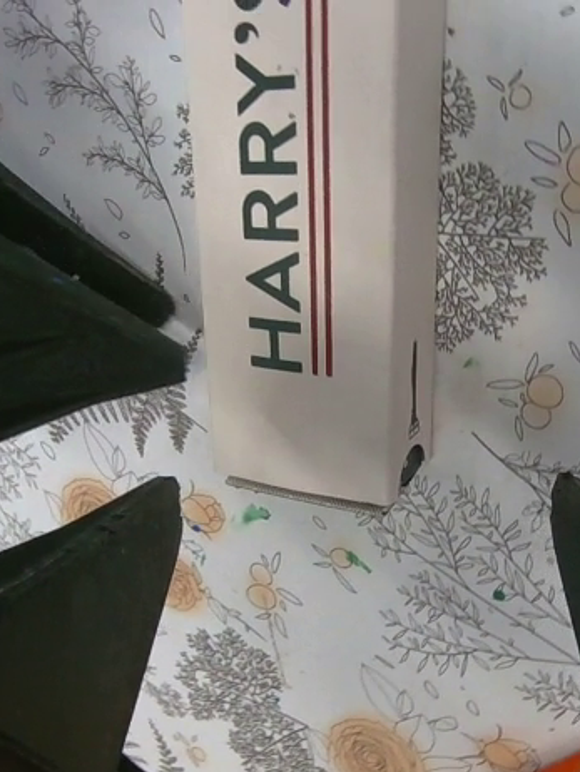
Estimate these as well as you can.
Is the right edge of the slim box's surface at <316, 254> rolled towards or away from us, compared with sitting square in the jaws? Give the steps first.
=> Normal (right, down, forward): x=-0.48, y=0.28, z=-0.83
Line between the fingertips: x=0.99, y=0.00, z=-0.13
Result: towards us
